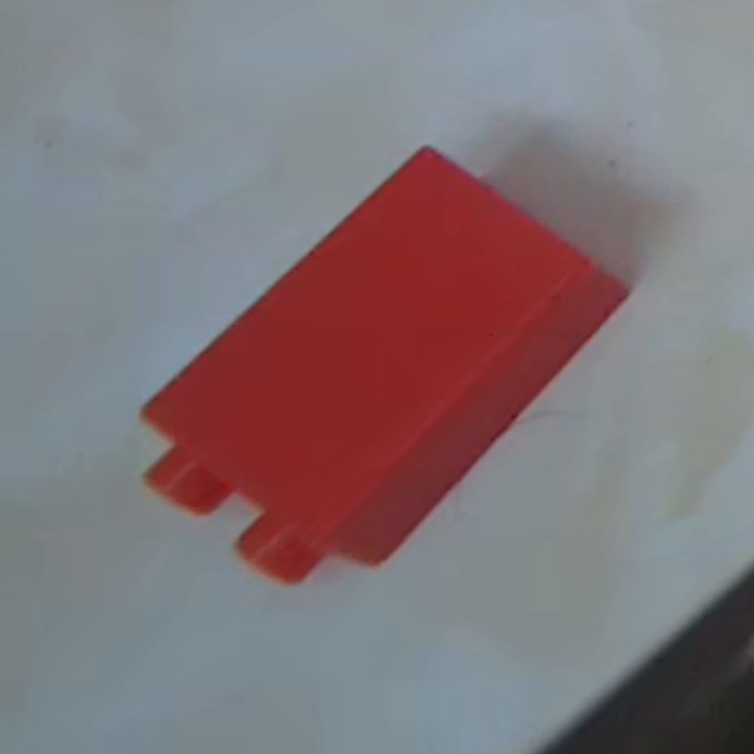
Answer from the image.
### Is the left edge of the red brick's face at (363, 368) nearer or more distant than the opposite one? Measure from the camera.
More distant.

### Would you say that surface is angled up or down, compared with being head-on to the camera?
Up.

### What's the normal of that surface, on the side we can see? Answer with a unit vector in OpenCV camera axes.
[-0.46, -0.28, -0.84]

